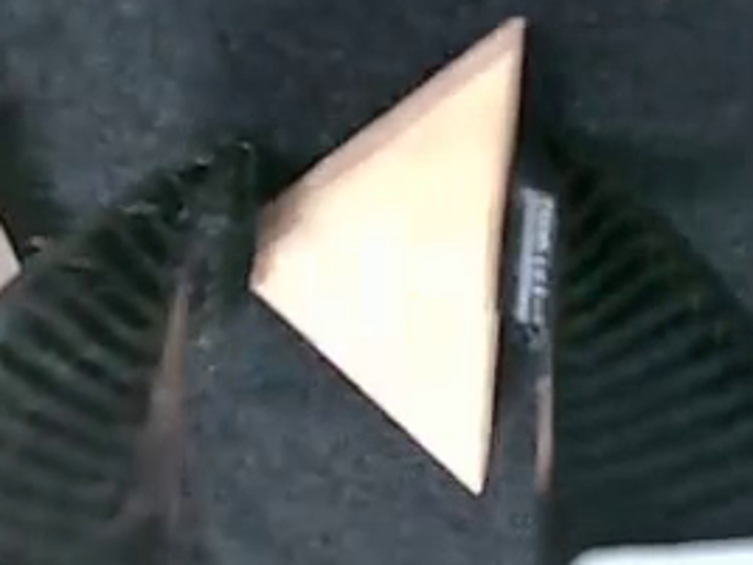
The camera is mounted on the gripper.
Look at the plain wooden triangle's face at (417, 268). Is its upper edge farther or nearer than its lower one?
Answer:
nearer
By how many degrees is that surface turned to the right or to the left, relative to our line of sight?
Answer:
10° left
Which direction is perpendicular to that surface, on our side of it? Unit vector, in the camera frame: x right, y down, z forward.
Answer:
x=-0.16, y=0.62, z=-0.77
